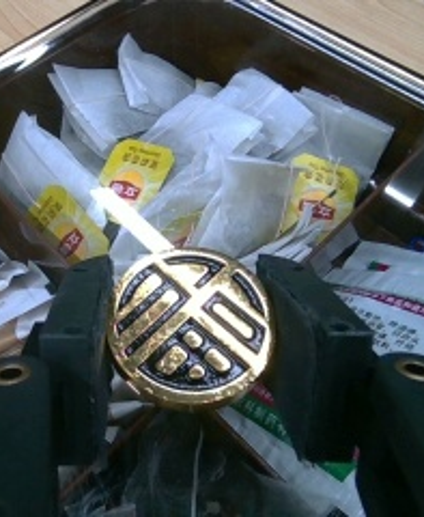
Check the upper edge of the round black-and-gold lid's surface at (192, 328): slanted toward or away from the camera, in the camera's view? Away from the camera.
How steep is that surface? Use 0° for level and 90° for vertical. 6 degrees.
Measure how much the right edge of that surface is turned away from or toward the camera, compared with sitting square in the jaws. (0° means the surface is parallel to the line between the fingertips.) Toward the camera by 4 degrees.
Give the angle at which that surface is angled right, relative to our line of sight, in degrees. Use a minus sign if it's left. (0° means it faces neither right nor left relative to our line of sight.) 2
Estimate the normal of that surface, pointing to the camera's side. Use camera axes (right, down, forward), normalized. [0.06, -0.52, -0.85]
